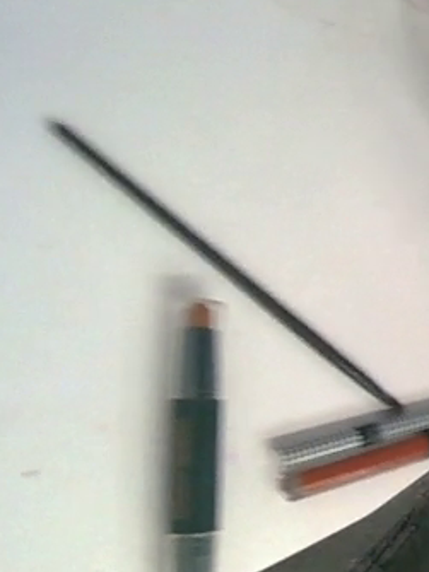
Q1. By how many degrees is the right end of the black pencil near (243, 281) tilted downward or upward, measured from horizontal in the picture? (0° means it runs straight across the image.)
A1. down by 40 degrees

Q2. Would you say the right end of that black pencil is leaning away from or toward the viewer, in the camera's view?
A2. away

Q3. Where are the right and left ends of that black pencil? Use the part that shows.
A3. (397, 409) and (49, 121)

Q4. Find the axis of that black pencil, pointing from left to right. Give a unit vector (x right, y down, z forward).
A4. x=0.73, y=0.65, z=0.20

